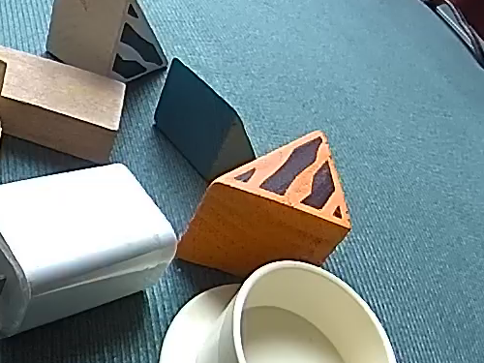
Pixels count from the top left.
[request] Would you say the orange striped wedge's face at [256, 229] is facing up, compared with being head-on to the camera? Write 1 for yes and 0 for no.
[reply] 0
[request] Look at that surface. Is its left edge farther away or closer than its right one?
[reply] Closer
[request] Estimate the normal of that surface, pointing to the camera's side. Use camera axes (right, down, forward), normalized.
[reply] (0.10, 0.65, -0.76)
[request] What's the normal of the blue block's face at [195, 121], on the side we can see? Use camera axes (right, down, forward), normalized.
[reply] (-0.61, 0.22, -0.76)
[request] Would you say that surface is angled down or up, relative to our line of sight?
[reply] Down
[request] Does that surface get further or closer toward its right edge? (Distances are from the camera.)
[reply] Closer
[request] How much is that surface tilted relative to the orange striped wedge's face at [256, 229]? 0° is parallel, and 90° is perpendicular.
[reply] 49°
